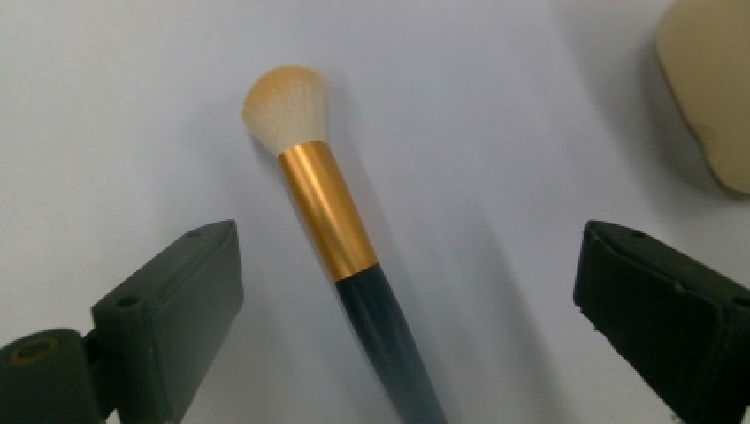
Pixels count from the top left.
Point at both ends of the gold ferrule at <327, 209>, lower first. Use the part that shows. <356, 272> and <298, 145>
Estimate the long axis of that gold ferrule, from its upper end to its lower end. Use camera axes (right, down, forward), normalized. x=0.42, y=0.91, z=-0.05
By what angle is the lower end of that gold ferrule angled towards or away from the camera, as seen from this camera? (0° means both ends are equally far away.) towards by 6 degrees
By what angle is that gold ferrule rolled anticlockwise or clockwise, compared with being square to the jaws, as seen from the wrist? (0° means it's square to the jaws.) anticlockwise by 27 degrees
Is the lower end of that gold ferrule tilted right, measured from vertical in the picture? yes
